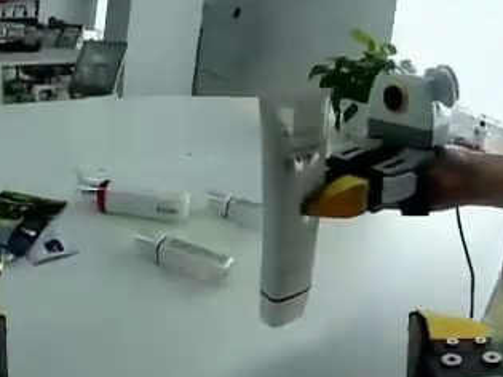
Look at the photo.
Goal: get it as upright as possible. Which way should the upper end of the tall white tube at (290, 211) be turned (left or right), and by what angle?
Turn it right by 11°.
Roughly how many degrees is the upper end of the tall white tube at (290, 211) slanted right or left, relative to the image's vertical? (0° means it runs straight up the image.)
Right by 3°.
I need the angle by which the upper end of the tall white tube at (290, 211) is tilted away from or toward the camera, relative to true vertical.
Away from the camera by 1°.
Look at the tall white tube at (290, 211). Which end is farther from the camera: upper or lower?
The lower end.
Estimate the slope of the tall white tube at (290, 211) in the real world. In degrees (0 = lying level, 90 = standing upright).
79°.
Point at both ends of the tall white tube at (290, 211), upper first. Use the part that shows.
(292, 94) and (282, 327)
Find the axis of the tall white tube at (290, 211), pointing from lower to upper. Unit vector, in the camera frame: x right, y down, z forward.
[-0.01, -0.93, -0.37]
